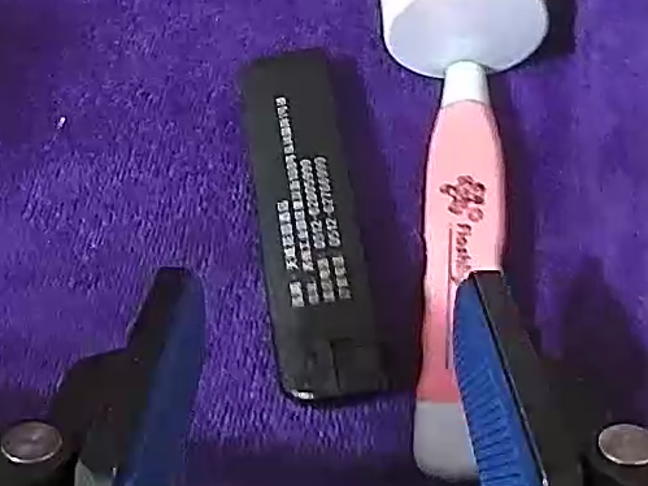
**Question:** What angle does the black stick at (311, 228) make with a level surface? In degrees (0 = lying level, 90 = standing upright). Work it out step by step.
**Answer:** Ends: upper (287, 52); lower (336, 403)
Axis, lower to upper (right, down, forward): x=-0.13, y=-0.91, z=0.38
Up: x=-0.10, y=-0.36, z=-0.93
Result: 1°

